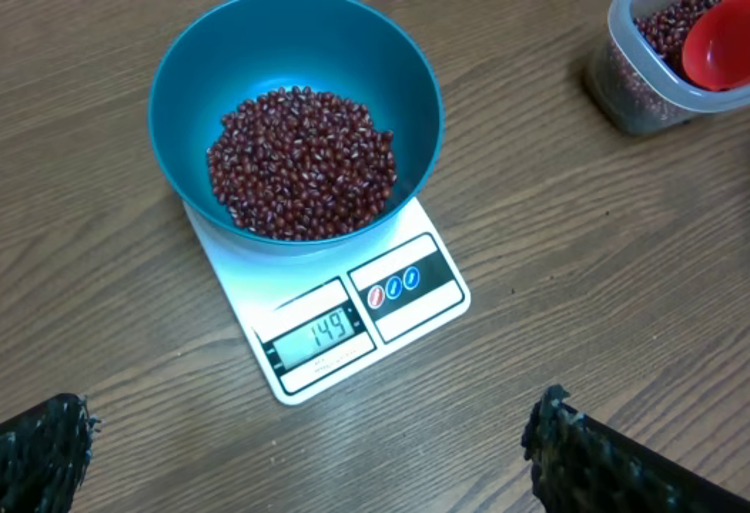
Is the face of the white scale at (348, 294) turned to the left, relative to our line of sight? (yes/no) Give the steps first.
Normal (right, down, forward): x=0.22, y=-0.19, z=-0.96
Result: No.
